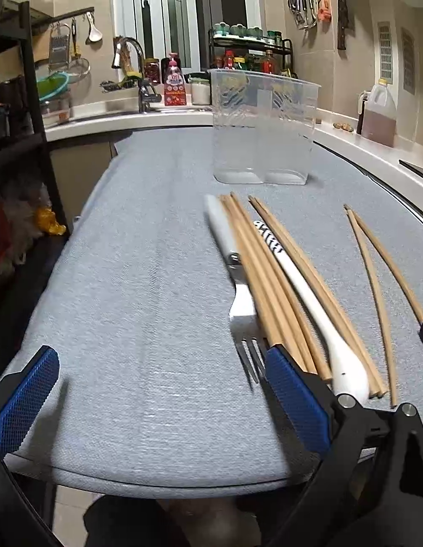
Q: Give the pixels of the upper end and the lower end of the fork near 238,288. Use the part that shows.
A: 210,194 and 258,383
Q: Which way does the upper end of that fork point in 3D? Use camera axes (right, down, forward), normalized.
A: (-0.12, -0.70, 0.71)
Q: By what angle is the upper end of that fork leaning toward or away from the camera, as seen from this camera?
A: 48° away
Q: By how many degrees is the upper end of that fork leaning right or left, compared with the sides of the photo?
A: 14° left
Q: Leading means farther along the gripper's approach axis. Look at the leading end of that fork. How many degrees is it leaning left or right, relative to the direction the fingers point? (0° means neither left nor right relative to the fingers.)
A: 1° right
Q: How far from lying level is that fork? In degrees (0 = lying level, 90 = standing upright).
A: 4°
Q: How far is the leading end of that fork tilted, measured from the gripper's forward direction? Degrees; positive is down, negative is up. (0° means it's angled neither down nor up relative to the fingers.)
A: -29
